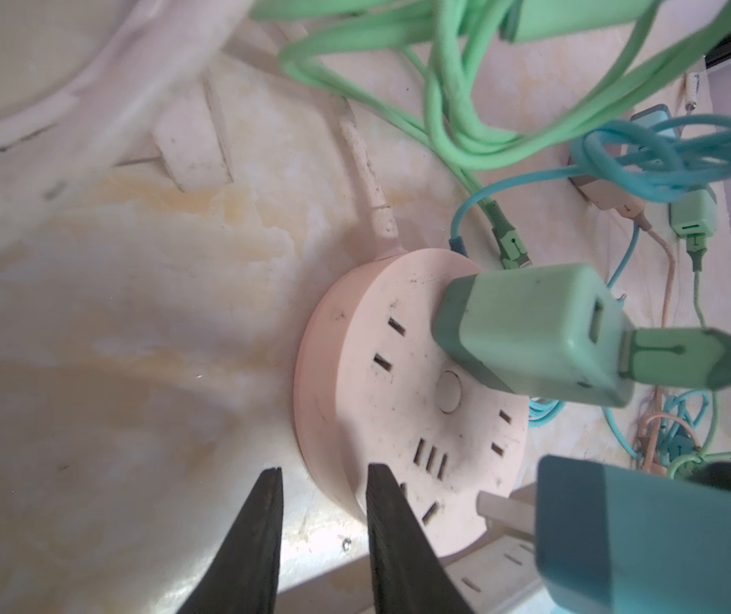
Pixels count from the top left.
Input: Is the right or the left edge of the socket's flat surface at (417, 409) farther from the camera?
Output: the right edge
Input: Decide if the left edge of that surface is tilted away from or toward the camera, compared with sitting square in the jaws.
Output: toward the camera
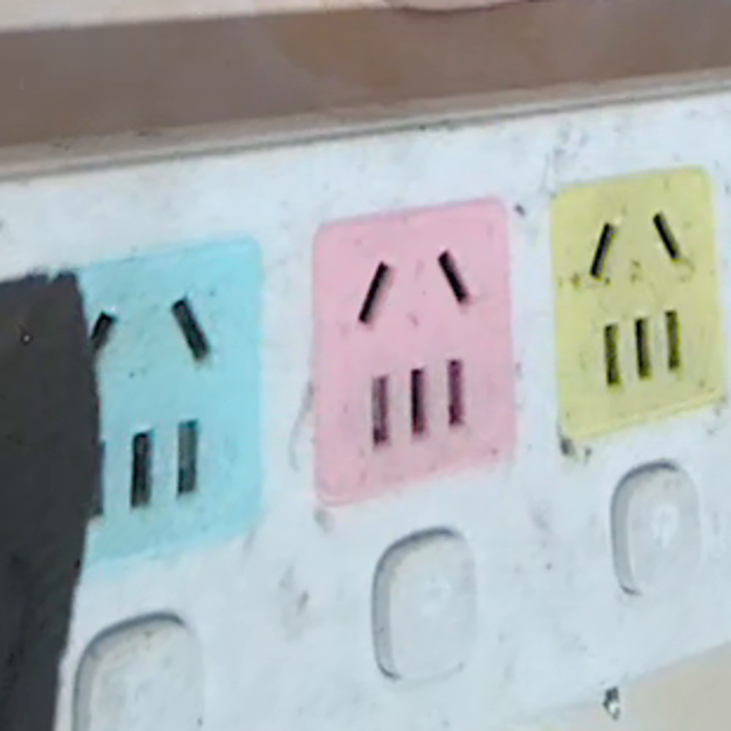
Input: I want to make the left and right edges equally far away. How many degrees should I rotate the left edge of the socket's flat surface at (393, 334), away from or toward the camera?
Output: turn it away from the camera by 31 deg
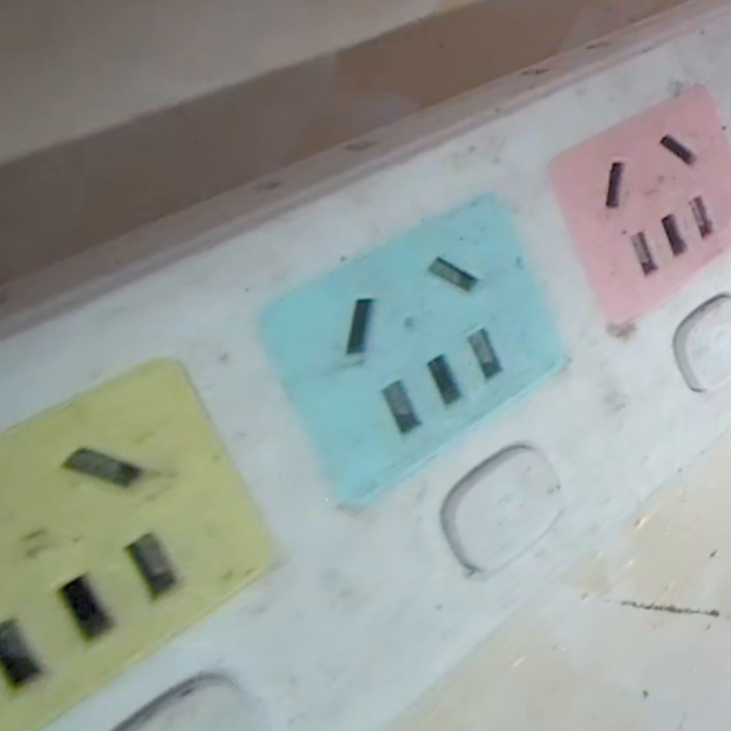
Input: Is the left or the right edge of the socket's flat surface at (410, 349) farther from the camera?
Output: the right edge
